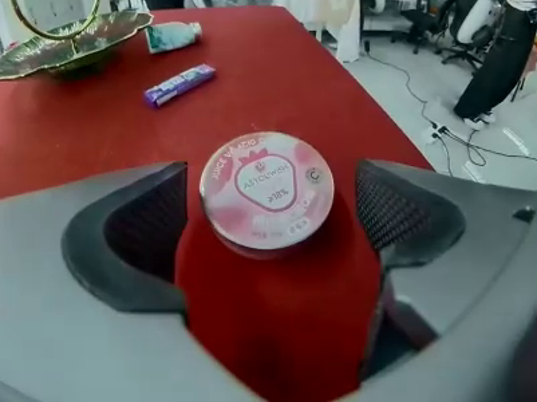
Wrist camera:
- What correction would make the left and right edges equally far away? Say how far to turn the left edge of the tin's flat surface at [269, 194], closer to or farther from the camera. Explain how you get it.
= Normal (right, down, forward): x=0.00, y=-0.35, z=-0.94
Result: 0 degrees.
